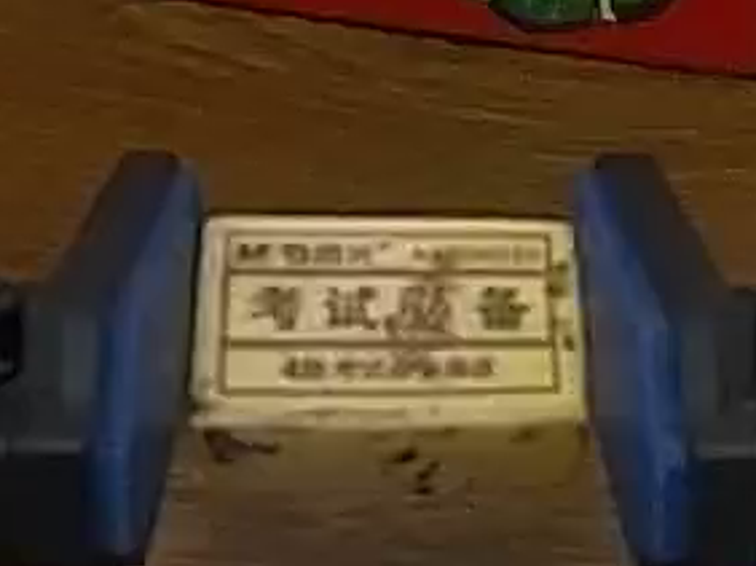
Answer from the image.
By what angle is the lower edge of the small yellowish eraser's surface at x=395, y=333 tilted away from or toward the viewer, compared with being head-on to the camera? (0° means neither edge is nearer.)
42° toward the viewer
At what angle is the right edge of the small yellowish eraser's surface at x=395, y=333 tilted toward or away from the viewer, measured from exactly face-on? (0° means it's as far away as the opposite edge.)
5° away from the viewer
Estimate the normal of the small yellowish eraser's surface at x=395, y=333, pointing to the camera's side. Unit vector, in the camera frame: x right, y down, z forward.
x=0.06, y=-0.68, z=-0.73
